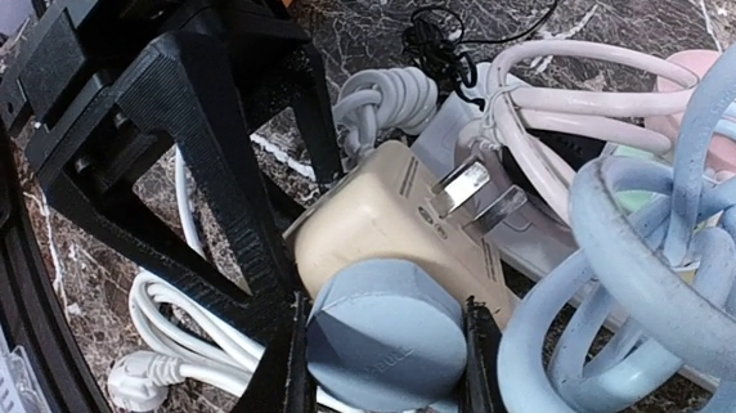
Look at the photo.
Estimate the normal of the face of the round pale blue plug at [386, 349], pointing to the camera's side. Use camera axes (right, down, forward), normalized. [-0.09, 0.30, -0.95]
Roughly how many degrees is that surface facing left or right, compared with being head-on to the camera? Left by 3 degrees.
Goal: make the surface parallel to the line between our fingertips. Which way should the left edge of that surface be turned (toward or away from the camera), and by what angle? Turn it toward the camera by 1 degree.
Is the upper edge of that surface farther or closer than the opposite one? Closer.
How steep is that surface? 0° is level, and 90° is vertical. 33 degrees.
